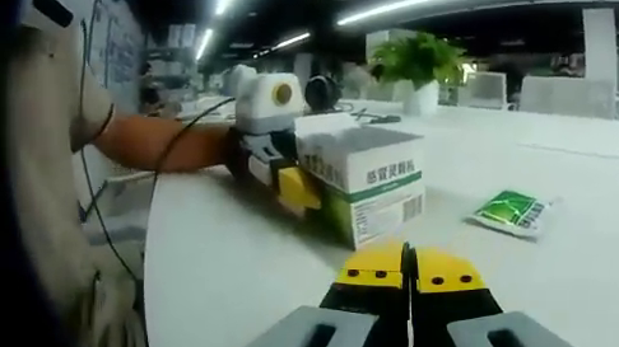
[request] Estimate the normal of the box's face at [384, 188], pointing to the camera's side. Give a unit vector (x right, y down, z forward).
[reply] (0.42, 0.24, -0.88)
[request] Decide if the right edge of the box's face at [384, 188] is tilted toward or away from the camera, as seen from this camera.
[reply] away from the camera
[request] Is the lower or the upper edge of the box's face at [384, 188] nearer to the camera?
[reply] the upper edge
